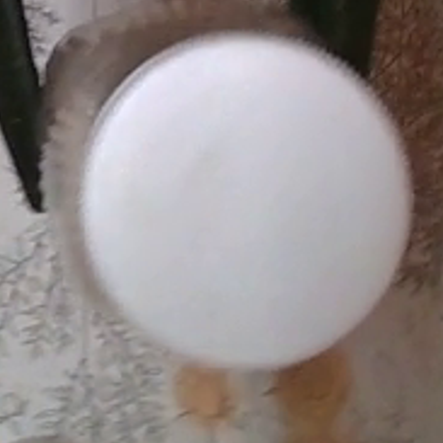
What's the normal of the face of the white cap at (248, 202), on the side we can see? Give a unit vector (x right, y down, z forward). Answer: [0.13, 0.23, -0.96]
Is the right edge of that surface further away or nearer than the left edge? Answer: Further away.
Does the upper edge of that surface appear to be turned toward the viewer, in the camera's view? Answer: Yes.
